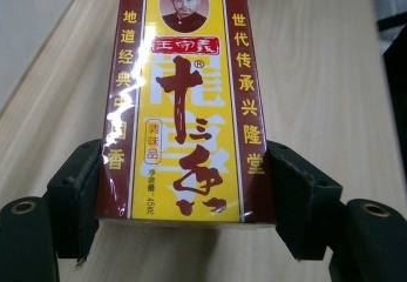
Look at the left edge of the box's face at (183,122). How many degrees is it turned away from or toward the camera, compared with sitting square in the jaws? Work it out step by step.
Normal (right, down, forward): x=0.15, y=-0.36, z=-0.92
Line between the fingertips: x=0.98, y=0.00, z=0.17
Result: 0 deg
